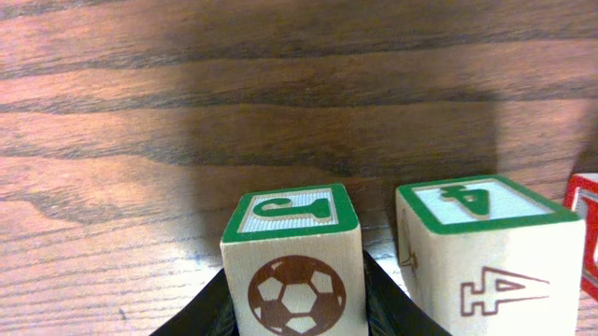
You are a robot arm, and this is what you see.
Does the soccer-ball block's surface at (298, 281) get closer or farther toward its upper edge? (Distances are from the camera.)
Closer.

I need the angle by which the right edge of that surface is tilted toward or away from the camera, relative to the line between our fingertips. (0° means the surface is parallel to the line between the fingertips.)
Toward by 1°.

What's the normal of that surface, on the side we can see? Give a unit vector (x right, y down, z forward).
x=-0.01, y=0.25, z=-0.97

